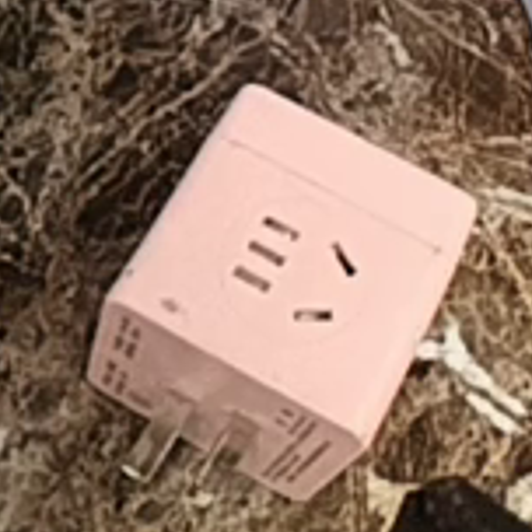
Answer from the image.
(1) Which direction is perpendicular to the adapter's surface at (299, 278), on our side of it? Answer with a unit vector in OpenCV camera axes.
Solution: x=0.19, y=-0.38, z=-0.91
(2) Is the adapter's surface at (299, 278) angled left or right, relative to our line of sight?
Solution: Right
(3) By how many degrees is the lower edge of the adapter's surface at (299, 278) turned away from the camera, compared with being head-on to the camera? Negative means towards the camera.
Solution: -22
